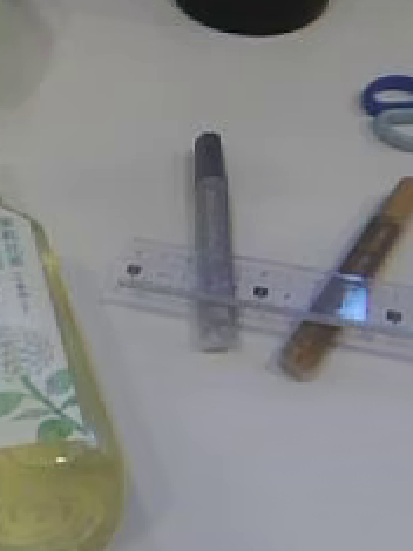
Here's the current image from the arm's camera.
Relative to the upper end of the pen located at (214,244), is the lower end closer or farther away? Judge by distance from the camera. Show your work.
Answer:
Ends: lower (218,350); upper (209,133)
Axis, upper to lower (right, down, forward): (0.04, 0.68, -0.73)
Result: closer
